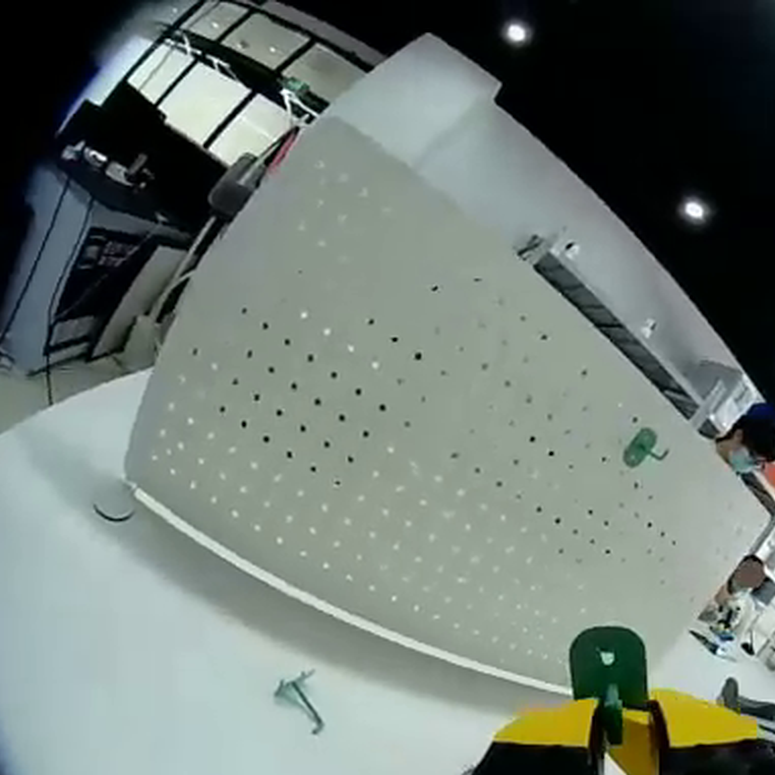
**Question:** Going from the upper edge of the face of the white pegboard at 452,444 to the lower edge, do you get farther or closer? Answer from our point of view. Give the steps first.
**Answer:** Normal (right, down, forward): (-0.02, 0.14, -0.99)
Result: farther

